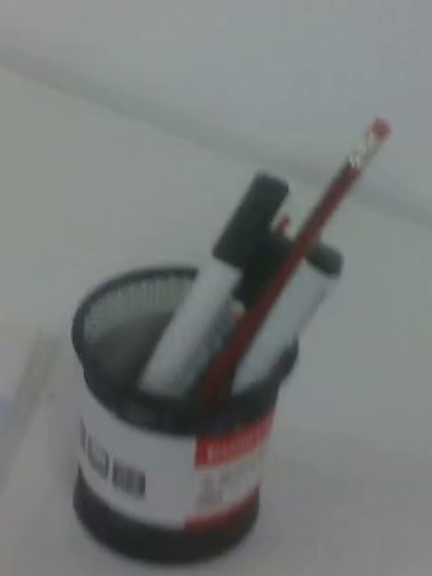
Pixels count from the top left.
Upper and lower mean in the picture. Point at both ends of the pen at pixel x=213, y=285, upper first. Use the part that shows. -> x=275, y=177 and x=152, y=394
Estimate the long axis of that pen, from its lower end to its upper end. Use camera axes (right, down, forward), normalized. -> [0.49, -0.86, -0.16]
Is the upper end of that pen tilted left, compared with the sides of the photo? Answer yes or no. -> No.
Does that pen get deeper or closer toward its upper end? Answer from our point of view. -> Closer.
